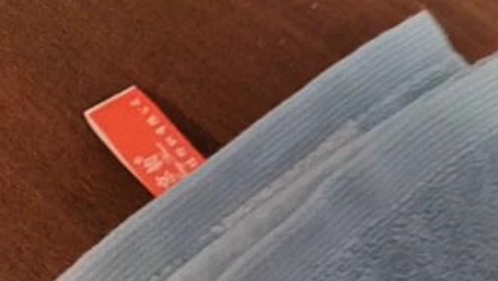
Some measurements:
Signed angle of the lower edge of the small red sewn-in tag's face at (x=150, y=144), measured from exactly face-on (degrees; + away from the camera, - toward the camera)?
-33

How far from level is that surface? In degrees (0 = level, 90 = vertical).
14°

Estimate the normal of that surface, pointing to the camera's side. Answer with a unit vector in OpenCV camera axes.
x=-0.02, y=-0.54, z=-0.84

